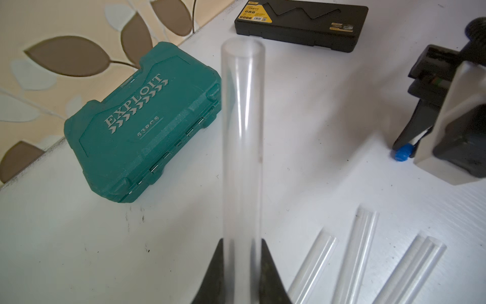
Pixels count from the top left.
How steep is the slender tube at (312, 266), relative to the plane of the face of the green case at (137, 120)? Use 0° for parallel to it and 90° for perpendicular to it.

0 degrees

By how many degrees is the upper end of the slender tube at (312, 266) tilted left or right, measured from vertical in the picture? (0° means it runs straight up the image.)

29 degrees right

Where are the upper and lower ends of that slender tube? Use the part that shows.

(330, 233) and (292, 302)

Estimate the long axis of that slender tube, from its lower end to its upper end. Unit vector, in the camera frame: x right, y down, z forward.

(0.62, -0.75, 0.22)

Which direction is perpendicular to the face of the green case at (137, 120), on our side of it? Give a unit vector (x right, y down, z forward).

(-0.17, -0.41, -0.90)

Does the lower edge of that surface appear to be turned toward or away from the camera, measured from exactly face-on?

toward the camera

